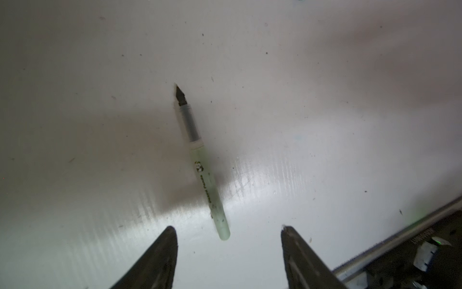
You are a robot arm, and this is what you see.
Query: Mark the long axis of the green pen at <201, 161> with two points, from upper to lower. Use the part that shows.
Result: <178, 85> and <225, 240>
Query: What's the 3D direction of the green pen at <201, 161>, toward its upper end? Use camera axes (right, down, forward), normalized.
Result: (-0.27, -0.94, -0.20)
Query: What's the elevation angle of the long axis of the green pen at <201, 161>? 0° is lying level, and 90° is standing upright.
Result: 1°.
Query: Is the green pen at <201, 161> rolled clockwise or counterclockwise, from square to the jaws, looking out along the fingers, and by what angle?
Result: Counterclockwise by 16°.
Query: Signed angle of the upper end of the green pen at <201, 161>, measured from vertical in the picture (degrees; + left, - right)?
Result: 17
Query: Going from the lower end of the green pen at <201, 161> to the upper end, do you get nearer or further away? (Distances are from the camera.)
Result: Nearer.
